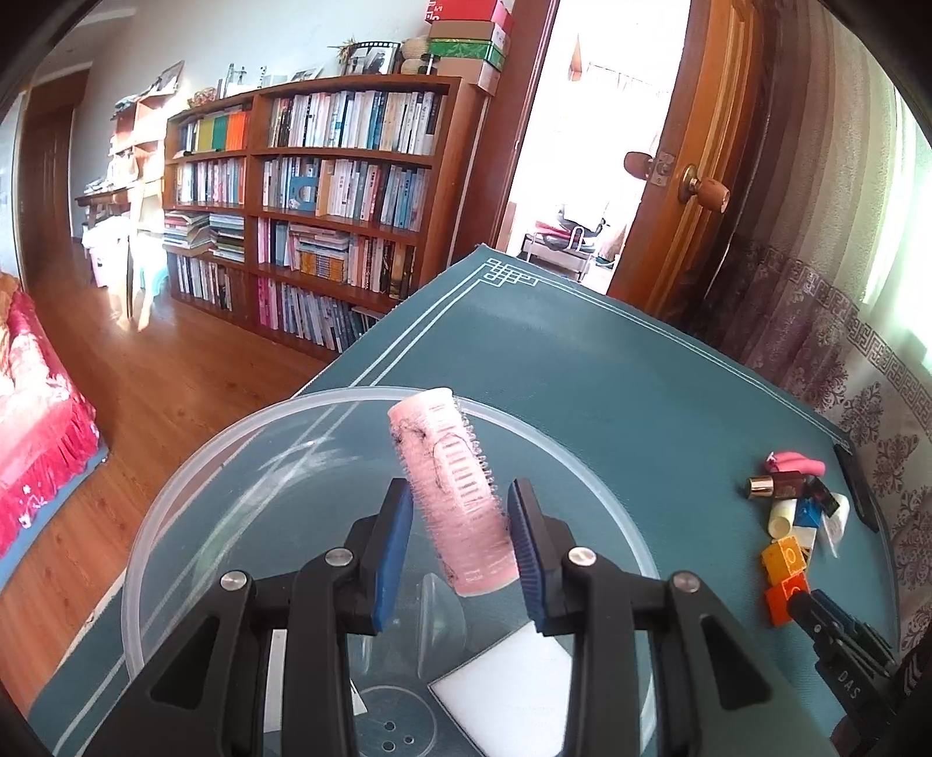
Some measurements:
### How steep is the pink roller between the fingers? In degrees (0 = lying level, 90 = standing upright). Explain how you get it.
Ends: lower column 497, row 591; upper column 416, row 393
Axis, upper to lower (right, down, forward): (0.38, 0.88, -0.30)
Up: (0.20, -0.77, -0.61)
Result: 25 degrees

